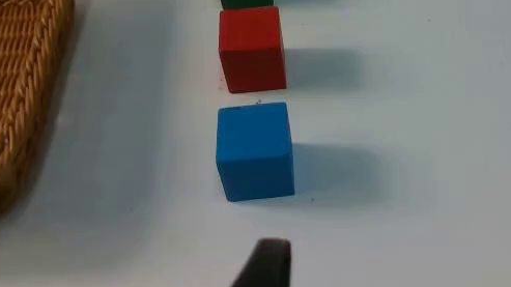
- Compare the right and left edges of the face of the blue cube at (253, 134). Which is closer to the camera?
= right
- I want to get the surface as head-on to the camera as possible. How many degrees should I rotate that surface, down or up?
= turn it down by 36°
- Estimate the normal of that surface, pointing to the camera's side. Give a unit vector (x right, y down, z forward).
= x=-0.12, y=-0.57, z=-0.81
